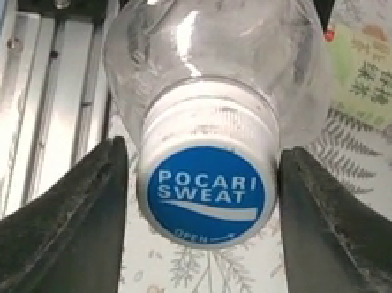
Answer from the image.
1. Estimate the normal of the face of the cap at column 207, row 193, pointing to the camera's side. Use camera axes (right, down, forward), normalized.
x=-0.03, y=0.47, z=-0.88
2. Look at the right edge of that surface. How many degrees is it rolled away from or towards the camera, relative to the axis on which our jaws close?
towards by 1 deg
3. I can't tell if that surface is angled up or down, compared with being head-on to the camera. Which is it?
down
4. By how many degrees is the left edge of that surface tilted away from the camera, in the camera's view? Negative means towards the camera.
1
